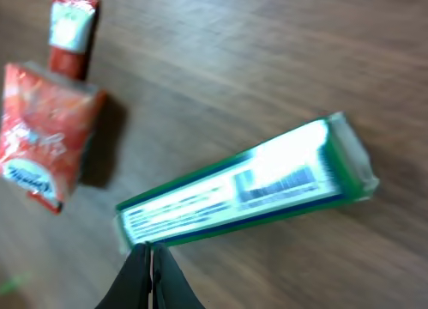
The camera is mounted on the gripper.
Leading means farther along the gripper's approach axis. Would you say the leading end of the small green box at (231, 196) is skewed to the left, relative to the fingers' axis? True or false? true
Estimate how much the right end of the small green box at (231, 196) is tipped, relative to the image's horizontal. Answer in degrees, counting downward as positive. -17
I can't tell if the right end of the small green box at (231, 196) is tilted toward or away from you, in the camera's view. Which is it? toward
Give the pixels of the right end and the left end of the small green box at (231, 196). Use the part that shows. (366, 153) and (118, 231)
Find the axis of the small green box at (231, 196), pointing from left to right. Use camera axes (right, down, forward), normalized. x=0.81, y=-0.37, z=-0.45
